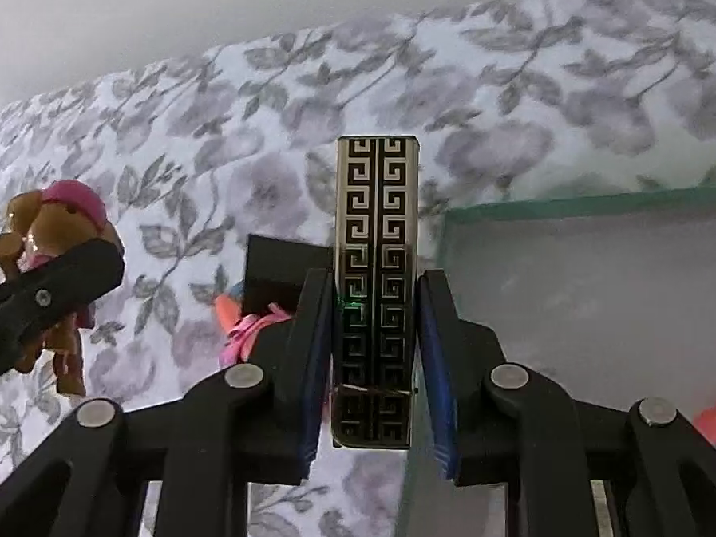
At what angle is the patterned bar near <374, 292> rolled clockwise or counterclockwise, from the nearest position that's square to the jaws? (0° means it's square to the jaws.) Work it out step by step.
Ends: upper <375, 136>; lower <372, 447>
Axis, lower to upper (right, down, forward): x=0.01, y=-1.00, z=0.07
Fingers: x=0.02, y=-0.47, z=0.88
Result: 1° clockwise

